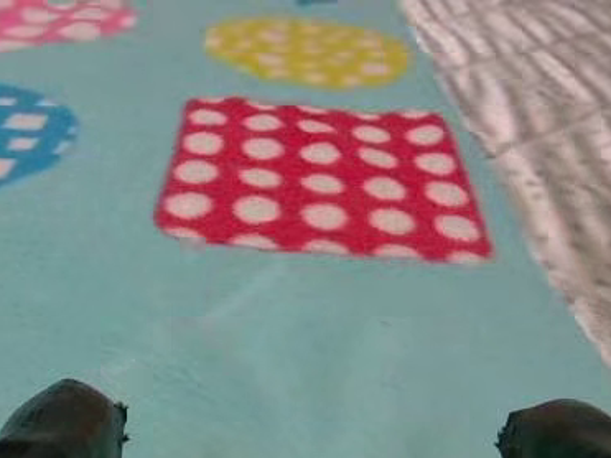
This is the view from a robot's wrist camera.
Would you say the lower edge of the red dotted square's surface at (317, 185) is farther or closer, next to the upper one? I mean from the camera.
Closer.
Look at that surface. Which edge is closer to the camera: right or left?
The left edge.
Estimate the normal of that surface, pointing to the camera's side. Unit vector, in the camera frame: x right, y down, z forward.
(0.13, -0.86, -0.49)
